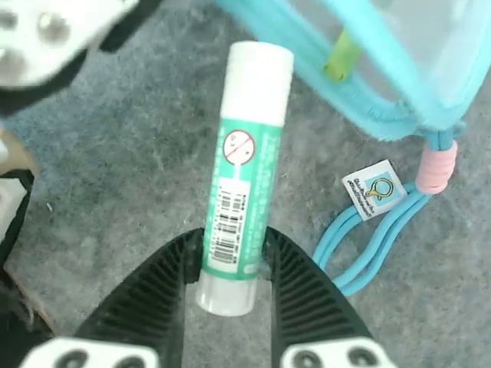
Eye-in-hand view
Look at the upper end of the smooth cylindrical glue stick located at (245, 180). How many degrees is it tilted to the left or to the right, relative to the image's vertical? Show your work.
Ends: upper (265, 43); lower (225, 316)
Result: to the right by 8 degrees
